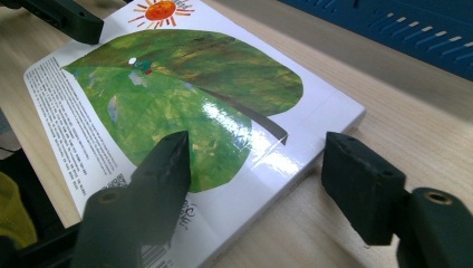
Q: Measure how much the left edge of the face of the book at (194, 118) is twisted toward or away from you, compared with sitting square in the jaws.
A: 11° away.
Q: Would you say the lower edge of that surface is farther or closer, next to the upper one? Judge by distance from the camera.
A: Closer.
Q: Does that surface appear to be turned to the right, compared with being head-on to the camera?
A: No.
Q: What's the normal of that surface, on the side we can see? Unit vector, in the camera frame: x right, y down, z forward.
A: x=-0.18, y=-0.48, z=-0.86
